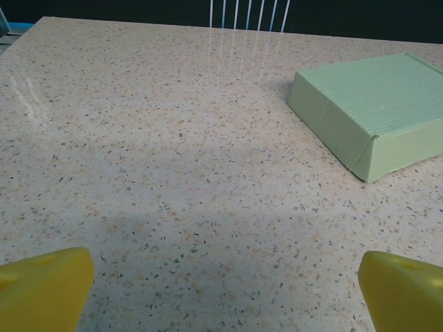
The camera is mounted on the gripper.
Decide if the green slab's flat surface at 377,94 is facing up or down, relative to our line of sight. Up
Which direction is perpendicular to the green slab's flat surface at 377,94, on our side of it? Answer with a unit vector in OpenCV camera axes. x=0.06, y=-0.66, z=-0.75
